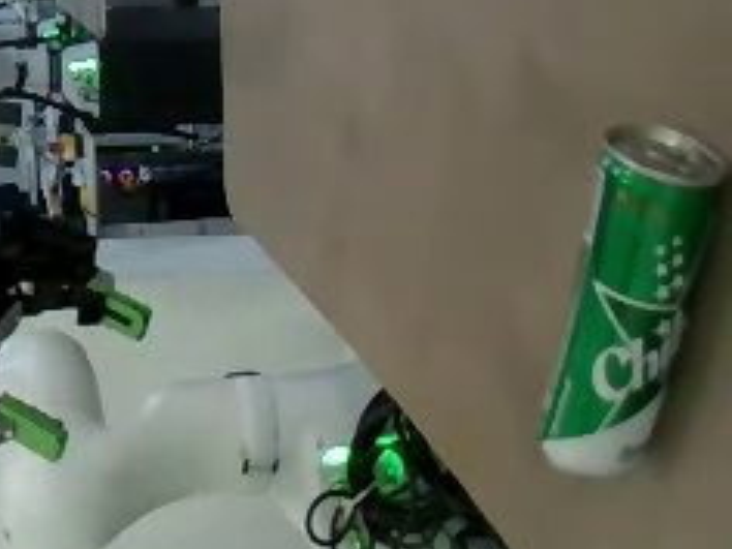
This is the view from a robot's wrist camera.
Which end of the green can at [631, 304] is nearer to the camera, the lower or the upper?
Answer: Upper
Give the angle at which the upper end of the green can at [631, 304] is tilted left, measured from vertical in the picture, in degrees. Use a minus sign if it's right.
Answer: -14
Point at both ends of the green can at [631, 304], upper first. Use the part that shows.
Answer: [669, 127] and [580, 477]
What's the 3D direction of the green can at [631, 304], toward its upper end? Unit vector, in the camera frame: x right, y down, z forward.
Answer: (0.16, -0.91, -0.38)
